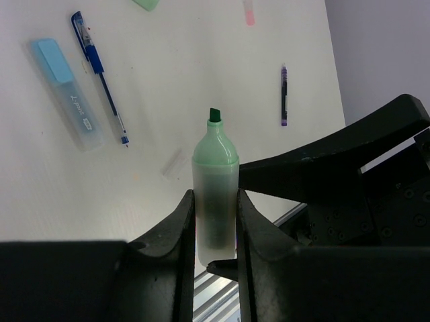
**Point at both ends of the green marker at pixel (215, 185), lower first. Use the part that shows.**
(216, 266) and (214, 108)

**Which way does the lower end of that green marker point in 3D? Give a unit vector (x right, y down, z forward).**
[0.01, 0.88, 0.47]

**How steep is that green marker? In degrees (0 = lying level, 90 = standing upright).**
22 degrees.

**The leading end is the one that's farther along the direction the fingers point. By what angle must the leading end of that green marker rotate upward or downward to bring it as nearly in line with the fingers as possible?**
Turn it down by 68 degrees.

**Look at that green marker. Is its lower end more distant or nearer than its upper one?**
More distant.

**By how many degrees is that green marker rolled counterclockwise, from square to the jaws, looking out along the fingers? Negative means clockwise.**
0

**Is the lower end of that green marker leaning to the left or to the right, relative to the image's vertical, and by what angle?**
Right by 1 degree.

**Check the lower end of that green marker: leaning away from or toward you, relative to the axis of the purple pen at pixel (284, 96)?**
Away.

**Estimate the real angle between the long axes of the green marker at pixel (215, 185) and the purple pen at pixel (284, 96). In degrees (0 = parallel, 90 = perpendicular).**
32 degrees.

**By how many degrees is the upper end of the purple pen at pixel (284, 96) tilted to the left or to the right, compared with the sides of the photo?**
0 degrees.

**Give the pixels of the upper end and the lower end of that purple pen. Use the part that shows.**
(284, 66) and (284, 126)

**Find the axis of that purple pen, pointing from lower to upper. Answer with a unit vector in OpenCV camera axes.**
[0.02, -1.00, 0.06]

